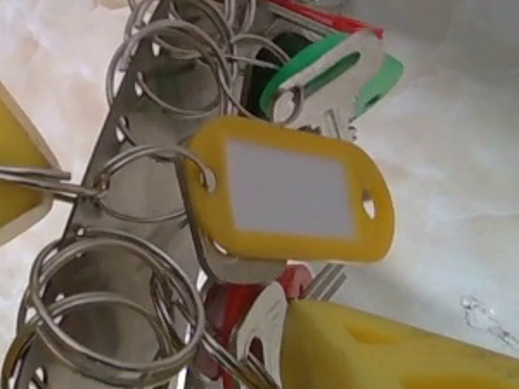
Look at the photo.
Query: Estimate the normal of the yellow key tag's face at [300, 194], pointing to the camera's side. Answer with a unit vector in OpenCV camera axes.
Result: [0.71, -0.26, -0.66]
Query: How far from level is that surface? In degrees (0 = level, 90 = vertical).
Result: 72°
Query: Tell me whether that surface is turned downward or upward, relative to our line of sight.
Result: Up
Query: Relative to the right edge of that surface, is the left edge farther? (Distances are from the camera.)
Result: No
